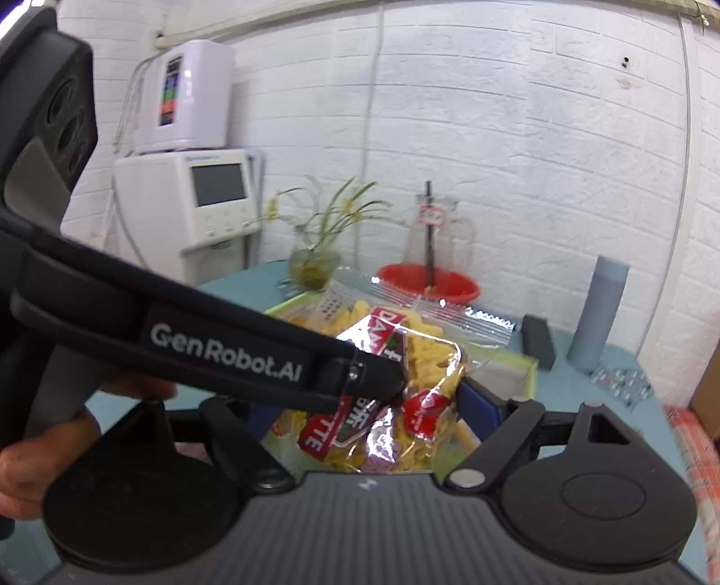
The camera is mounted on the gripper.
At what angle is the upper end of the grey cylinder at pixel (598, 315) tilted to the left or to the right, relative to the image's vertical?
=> 18 degrees right
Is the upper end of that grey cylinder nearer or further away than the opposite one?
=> nearer
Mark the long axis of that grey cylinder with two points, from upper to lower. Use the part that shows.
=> (614, 260) and (579, 369)
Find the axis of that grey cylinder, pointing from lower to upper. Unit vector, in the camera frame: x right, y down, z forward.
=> x=0.09, y=-0.94, z=-0.34
